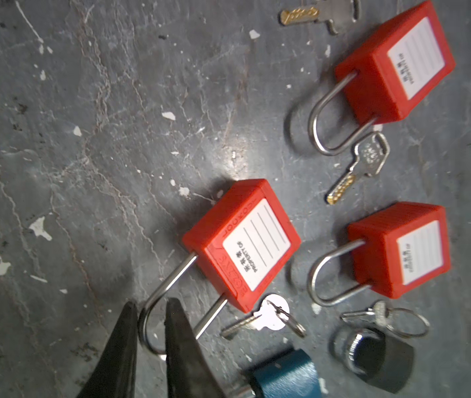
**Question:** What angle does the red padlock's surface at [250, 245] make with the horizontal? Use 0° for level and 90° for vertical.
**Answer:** 9 degrees.

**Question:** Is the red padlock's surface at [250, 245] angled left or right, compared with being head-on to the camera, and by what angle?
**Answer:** Right by 42 degrees.

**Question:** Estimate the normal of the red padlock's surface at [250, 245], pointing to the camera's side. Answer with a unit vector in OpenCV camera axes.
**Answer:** x=0.62, y=0.02, z=-0.79

